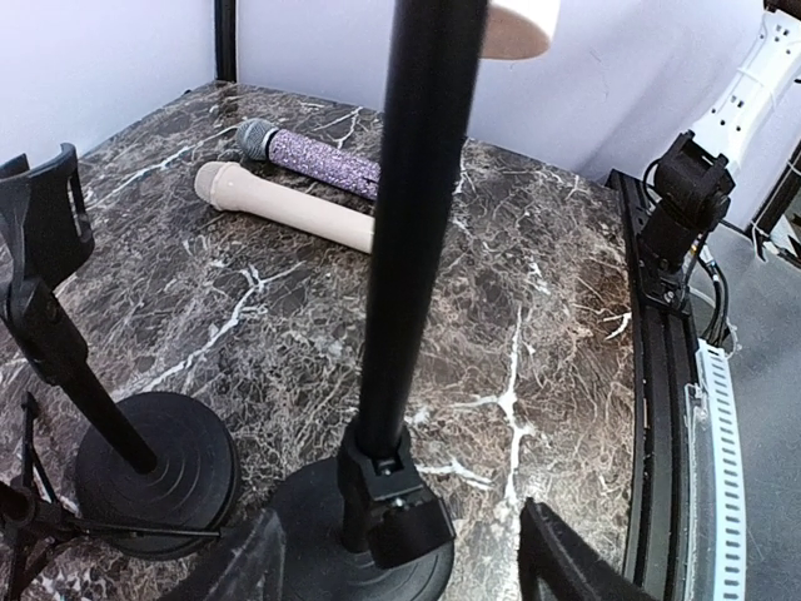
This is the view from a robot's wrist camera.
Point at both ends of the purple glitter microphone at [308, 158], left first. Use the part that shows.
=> [236, 133] and [380, 184]
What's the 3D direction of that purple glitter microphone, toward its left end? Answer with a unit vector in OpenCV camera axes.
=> [-0.90, -0.41, 0.13]
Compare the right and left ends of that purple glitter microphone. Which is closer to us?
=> The right end
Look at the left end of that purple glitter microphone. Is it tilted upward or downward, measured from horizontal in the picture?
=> Upward
